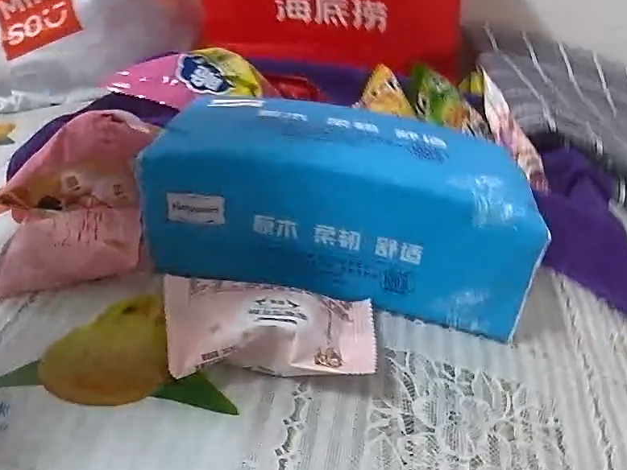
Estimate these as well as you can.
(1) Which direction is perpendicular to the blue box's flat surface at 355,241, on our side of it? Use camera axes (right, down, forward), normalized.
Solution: (-0.13, 0.42, -0.90)
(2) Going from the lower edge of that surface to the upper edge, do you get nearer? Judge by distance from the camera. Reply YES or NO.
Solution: YES
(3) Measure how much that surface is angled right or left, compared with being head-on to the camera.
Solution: 4 degrees left.
